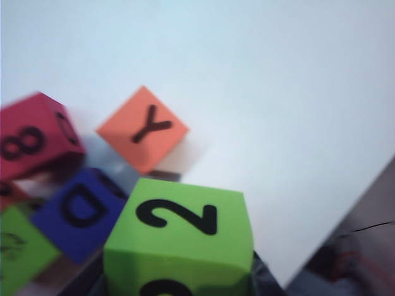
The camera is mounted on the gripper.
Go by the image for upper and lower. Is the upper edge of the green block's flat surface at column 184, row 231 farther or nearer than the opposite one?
Farther.

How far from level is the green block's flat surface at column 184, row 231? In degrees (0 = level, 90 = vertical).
69°.

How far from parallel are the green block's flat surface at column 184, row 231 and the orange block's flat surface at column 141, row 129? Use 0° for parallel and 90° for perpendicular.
66°.

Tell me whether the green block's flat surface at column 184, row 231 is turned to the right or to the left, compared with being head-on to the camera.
To the right.

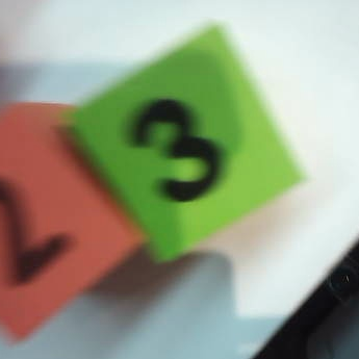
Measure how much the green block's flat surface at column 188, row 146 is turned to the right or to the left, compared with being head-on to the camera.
3° to the left.

